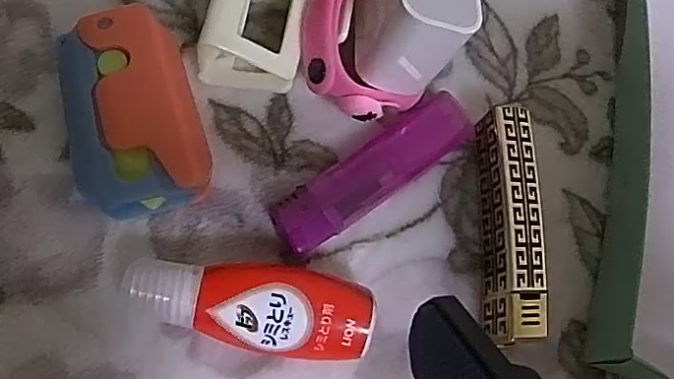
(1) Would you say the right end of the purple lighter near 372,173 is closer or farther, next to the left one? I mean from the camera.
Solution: farther
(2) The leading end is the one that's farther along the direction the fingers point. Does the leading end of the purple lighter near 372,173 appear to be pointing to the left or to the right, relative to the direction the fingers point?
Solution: to the right
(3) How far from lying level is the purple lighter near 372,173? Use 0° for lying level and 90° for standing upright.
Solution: 0 deg
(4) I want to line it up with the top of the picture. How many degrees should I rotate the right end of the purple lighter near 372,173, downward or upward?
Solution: turn it downward by 36 deg
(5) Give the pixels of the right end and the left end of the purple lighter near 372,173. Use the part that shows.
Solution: 460,106 and 281,238
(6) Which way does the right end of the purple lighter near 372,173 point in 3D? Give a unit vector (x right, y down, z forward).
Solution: [0.77, -0.54, 0.33]
